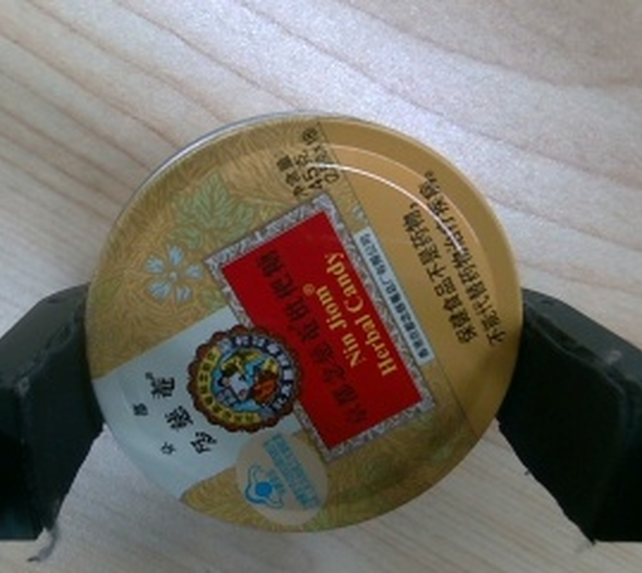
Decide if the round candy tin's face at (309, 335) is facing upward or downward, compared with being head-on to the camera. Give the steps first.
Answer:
Normal (right, down, forward): x=0.17, y=0.26, z=-0.95
Result: Down
